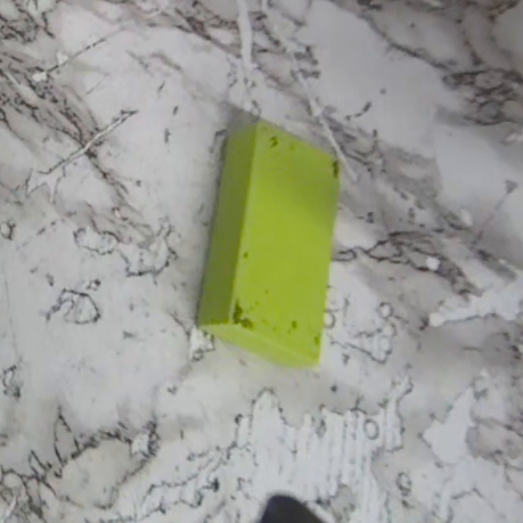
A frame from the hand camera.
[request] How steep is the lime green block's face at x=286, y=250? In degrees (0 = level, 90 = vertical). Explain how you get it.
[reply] Normal (right, down, forward): x=0.64, y=-0.15, z=-0.75
Up: x=0.64, y=-0.16, z=-0.75
Result: 0°.
